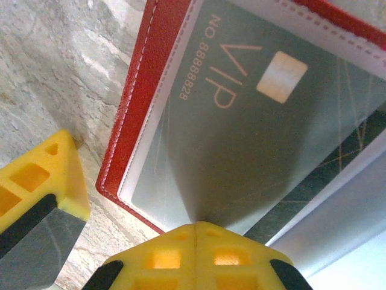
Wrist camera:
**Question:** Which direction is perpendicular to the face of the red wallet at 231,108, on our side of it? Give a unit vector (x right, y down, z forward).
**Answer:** x=-0.37, y=0.40, z=-0.84

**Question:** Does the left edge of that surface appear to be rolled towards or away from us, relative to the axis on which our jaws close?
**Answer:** Away from us

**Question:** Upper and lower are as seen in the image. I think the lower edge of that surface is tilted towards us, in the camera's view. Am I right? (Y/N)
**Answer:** N

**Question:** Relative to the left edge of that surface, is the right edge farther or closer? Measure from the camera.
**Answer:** Closer

